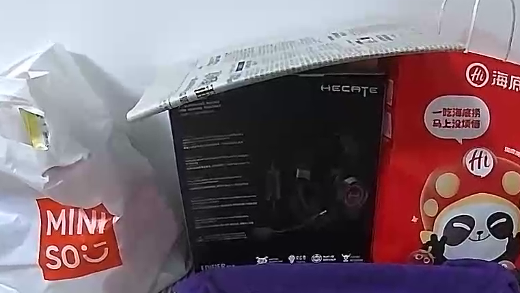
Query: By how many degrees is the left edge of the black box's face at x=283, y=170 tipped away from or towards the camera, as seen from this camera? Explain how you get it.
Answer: Normal (right, down, forward): [0.01, 0.27, -0.96]
Result: 4° towards the camera
